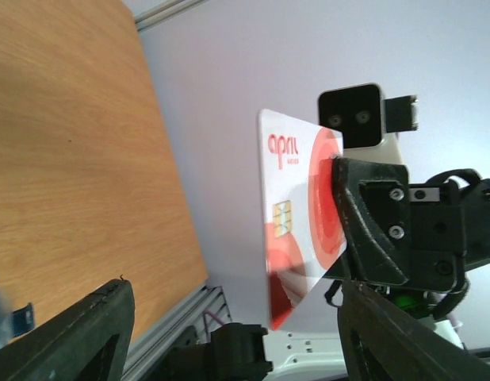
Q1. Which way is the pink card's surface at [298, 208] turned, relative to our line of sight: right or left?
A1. Right

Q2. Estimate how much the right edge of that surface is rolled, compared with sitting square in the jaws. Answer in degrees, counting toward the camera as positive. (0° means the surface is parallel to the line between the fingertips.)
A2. -58

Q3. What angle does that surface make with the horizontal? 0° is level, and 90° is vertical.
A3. 24 degrees

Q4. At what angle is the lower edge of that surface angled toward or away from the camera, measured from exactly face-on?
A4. 3 degrees toward the camera

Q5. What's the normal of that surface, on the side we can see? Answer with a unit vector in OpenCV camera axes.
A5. x=0.86, y=-0.04, z=-0.50

